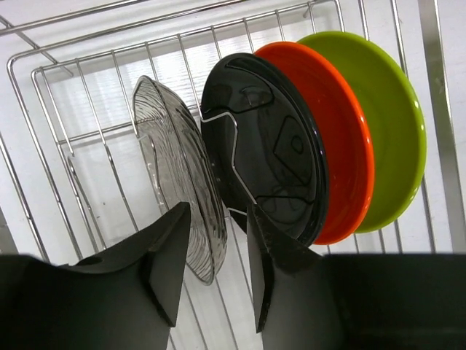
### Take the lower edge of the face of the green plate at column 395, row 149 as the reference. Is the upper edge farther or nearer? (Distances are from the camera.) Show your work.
Normal (right, down, forward): [-0.87, 0.25, -0.43]
Result: Nearer.

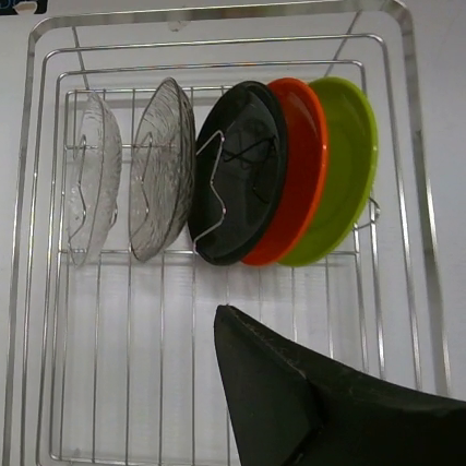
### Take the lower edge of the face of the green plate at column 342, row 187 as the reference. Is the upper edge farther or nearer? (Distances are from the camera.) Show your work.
Normal (right, down, forward): [-0.85, -0.12, -0.52]
Result: Farther.

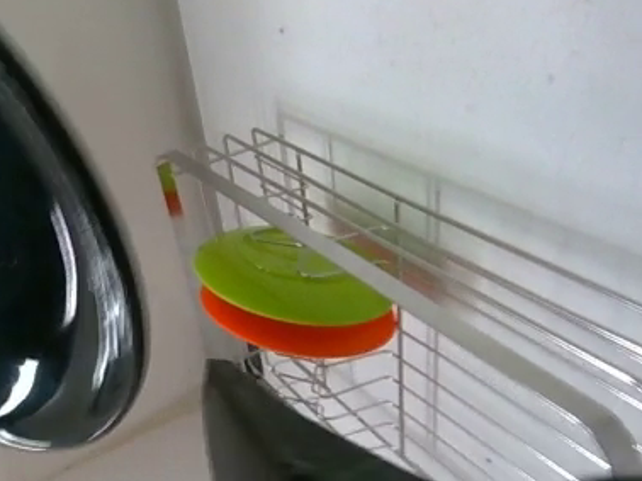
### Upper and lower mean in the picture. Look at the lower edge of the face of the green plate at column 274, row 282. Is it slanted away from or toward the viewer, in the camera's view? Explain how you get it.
Normal (right, down, forward): [0.03, -0.70, -0.72]
Result: Toward the viewer.

